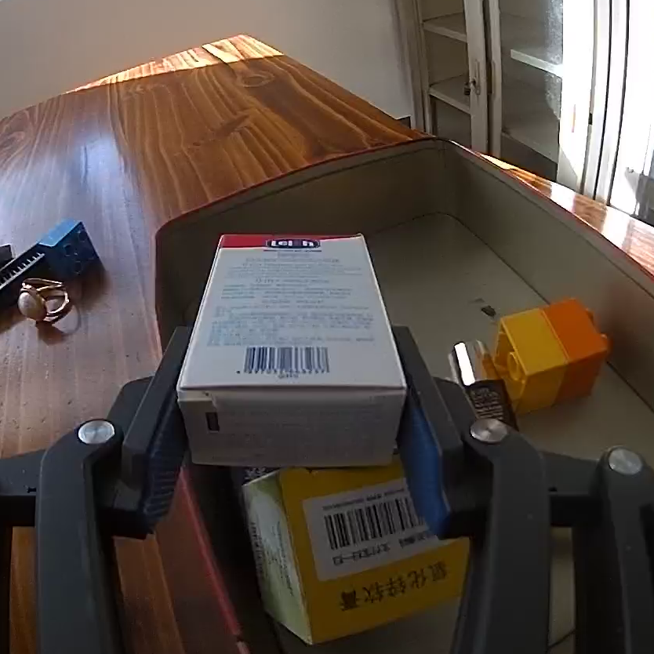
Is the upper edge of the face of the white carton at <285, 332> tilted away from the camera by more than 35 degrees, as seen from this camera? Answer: Yep
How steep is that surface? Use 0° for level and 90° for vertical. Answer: 12 degrees
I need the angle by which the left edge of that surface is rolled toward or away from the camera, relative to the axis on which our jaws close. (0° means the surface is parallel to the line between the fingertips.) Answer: 0 degrees
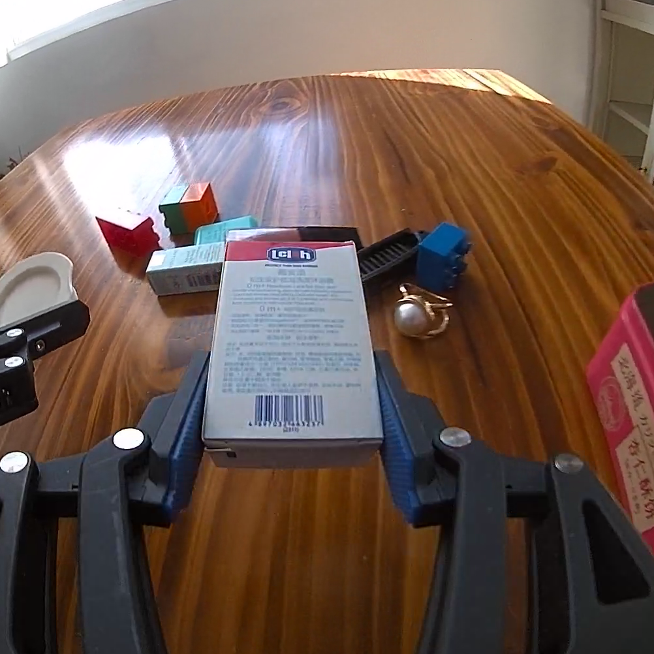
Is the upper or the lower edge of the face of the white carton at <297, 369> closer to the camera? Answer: The lower edge
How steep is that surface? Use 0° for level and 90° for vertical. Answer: 11 degrees
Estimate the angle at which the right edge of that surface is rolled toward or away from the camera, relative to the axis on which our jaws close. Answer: Toward the camera by 1 degree
